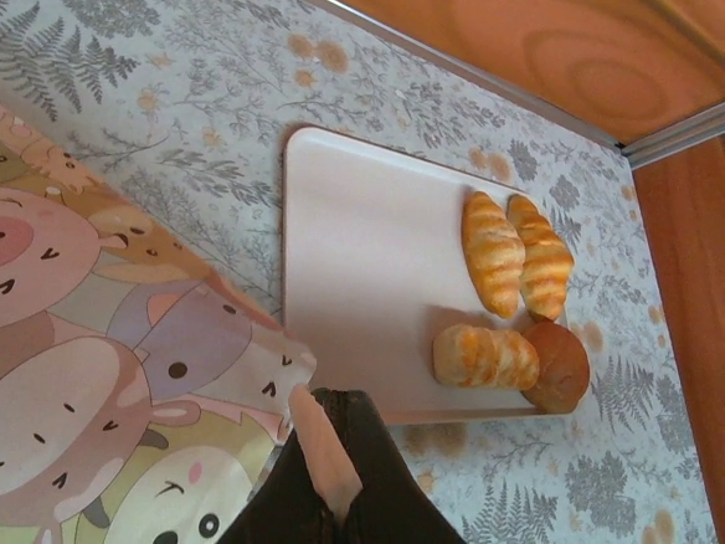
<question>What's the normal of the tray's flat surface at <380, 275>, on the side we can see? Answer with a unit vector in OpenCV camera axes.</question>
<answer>(0.57, -0.25, -0.78)</answer>
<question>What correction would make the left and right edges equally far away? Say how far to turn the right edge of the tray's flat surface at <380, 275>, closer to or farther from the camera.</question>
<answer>Turn it closer to the camera by 38°.</answer>
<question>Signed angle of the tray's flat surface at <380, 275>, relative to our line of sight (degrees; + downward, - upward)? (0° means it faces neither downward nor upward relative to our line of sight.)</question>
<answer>-18</answer>
